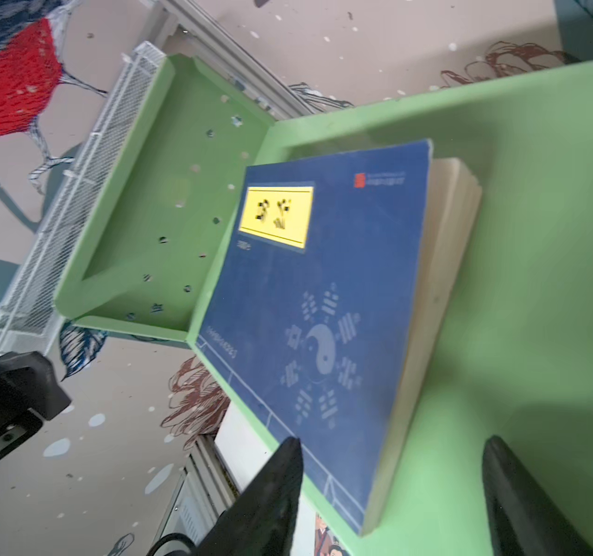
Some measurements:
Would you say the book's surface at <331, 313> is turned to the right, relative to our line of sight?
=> no
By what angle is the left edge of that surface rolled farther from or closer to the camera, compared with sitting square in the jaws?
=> farther from the camera by 41 degrees
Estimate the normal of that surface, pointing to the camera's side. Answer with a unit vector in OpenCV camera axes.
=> x=-0.84, y=-0.12, z=-0.52
